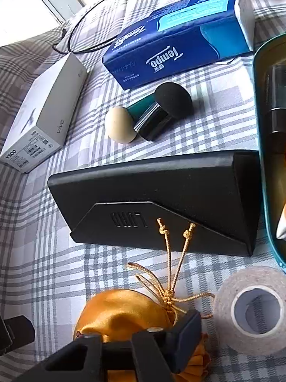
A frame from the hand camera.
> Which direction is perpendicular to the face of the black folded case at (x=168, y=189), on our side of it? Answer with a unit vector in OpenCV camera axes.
x=-0.54, y=0.46, z=-0.70
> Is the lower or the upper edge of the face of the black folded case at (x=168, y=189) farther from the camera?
lower
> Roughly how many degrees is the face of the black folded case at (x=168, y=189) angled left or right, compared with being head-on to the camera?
33° left
